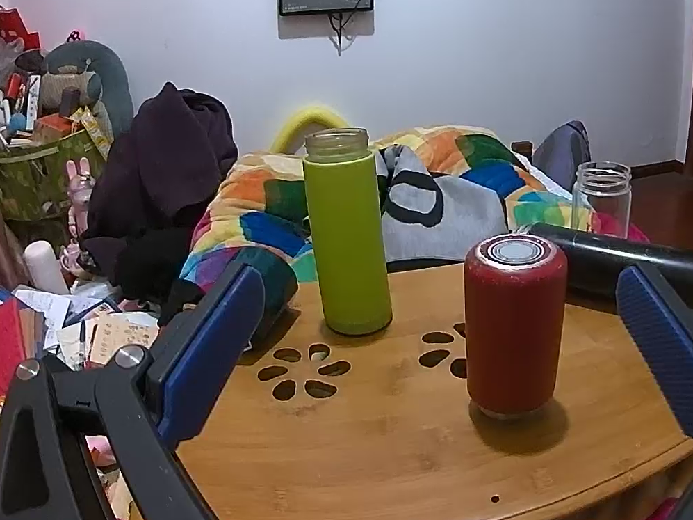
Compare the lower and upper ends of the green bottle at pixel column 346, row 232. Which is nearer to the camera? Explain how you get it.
Ends: lower column 362, row 336; upper column 334, row 128
Axis, upper to lower (right, down, forward): [0.12, 0.90, 0.43]
Result: Upper.
